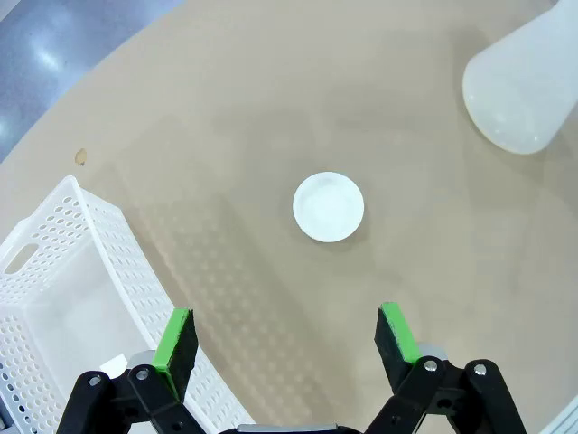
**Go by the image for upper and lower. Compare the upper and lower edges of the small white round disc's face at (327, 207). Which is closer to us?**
The lower edge.

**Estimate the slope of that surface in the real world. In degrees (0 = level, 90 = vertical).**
5 deg.

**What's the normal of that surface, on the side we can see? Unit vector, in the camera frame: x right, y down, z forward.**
(-0.01, -0.18, -0.98)

